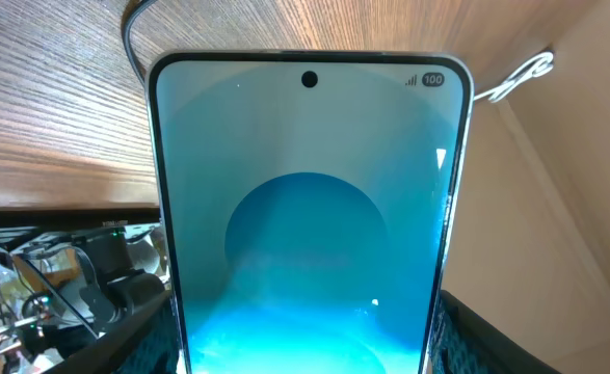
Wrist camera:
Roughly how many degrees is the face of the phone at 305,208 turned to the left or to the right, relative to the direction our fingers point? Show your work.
Normal (right, down, forward): (-0.03, 0.30, -0.95)
Fingers: (0.02, -0.44, 0.90)
Result: 1° to the left
